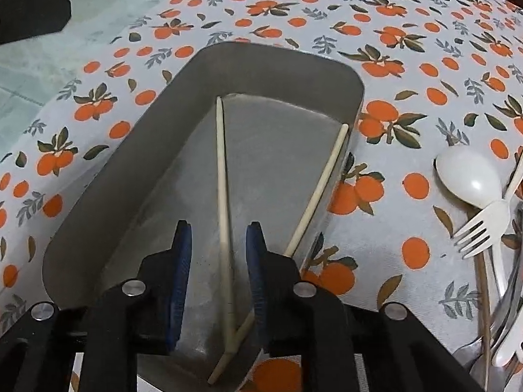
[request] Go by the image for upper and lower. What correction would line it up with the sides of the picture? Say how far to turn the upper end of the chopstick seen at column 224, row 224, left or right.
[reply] turn it right by 3 degrees
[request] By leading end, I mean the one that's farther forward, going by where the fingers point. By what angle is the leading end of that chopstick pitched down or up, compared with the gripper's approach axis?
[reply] up by 39 degrees
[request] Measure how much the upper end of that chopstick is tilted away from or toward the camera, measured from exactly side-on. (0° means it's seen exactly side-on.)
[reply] away from the camera by 28 degrees
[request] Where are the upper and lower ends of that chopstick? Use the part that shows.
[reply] column 218, row 96 and column 229, row 351
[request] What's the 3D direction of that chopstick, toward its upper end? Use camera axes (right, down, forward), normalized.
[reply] [-0.11, -0.88, 0.47]
